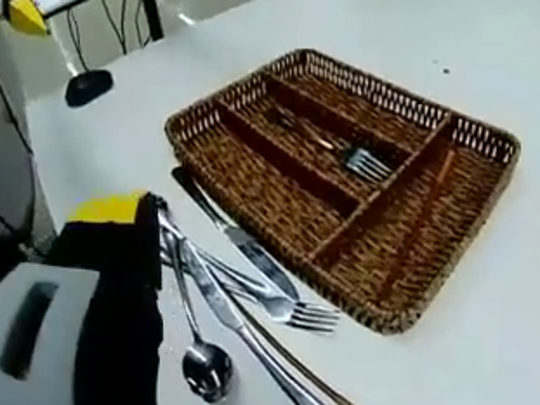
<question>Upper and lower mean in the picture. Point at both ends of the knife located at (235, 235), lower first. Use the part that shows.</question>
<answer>(302, 296) and (174, 168)</answer>
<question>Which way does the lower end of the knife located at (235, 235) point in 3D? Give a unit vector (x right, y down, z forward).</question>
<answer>[0.64, 0.56, -0.53]</answer>
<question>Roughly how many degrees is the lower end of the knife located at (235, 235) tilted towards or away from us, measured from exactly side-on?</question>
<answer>34 deg towards us.</answer>
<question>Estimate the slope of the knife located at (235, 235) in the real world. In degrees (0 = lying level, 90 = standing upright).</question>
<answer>0 deg.</answer>
